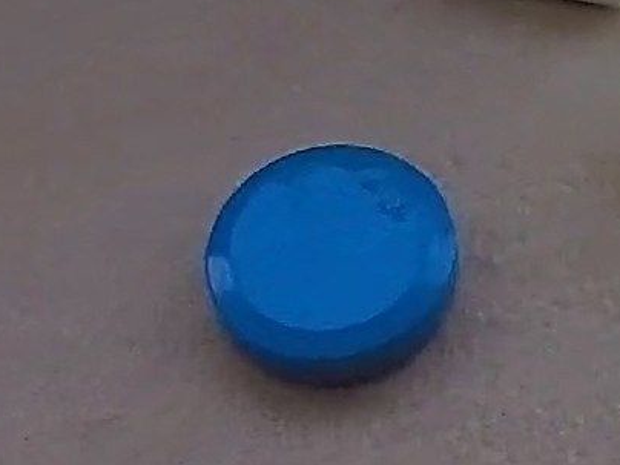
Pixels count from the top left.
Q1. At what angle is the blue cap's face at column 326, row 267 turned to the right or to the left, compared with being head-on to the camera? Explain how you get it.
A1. Normal (right, down, forward): x=-0.13, y=-0.53, z=-0.84
Result: To the left by 8 deg.

